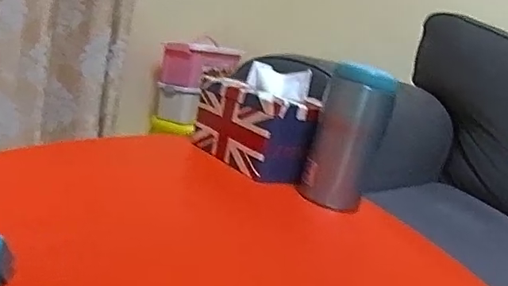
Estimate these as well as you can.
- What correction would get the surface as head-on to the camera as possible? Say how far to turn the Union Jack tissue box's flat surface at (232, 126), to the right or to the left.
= Turn it 58 degrees right
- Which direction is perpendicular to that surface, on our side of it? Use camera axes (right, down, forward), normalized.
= [-0.83, -0.04, -0.56]
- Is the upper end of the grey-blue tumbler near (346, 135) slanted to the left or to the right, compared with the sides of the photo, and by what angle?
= 19 degrees right
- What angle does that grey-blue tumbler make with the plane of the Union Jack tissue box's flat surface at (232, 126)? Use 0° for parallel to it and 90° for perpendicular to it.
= 2 degrees
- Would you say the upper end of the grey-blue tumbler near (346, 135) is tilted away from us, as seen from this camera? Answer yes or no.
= No
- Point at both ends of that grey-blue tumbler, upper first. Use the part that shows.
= (369, 66) and (322, 205)
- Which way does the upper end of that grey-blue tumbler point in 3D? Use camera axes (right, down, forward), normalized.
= [0.23, -0.95, -0.20]
